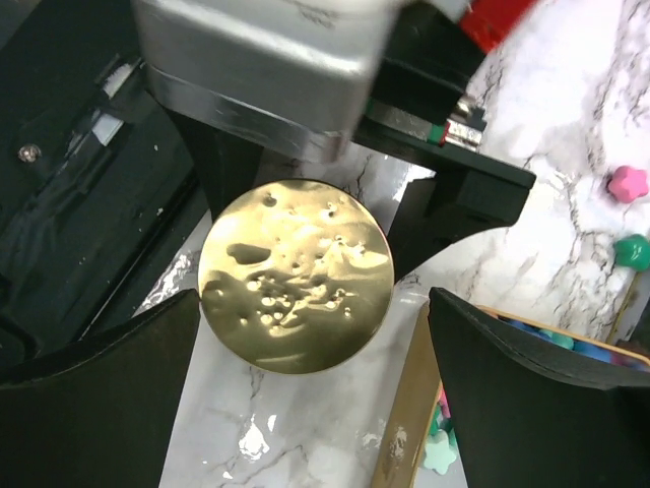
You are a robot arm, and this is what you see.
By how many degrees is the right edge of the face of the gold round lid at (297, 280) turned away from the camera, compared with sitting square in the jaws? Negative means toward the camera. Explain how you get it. Normal (right, down, forward): (0.07, -0.08, -0.99)
Line between the fingertips: (1.00, -0.01, -0.01)
Result: 5
